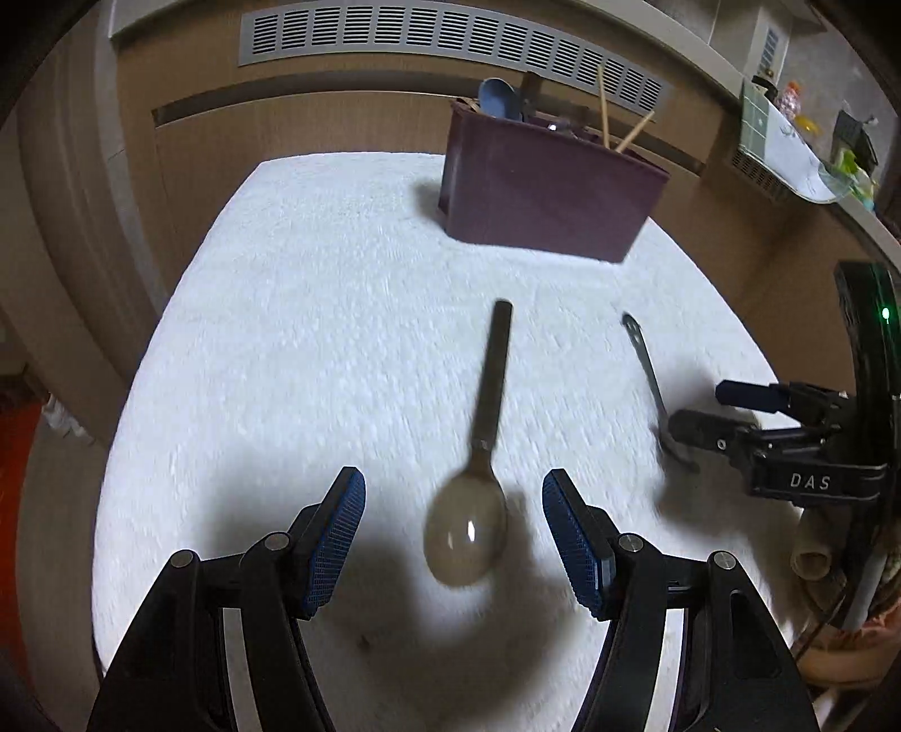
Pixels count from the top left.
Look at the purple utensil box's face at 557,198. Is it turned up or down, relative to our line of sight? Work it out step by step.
Normal (right, down, forward): (0.16, 0.80, -0.58)
Result: down
